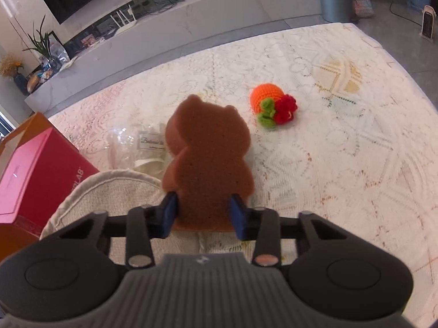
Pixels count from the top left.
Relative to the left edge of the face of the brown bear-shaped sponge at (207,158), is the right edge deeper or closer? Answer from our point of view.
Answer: deeper
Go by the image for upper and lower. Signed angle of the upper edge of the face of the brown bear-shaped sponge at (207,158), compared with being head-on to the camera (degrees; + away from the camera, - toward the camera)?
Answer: 19
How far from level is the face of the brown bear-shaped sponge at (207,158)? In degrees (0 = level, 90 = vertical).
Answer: 33°
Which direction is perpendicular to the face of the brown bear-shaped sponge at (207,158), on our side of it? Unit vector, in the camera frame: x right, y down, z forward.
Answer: [0.21, -0.31, -0.93]
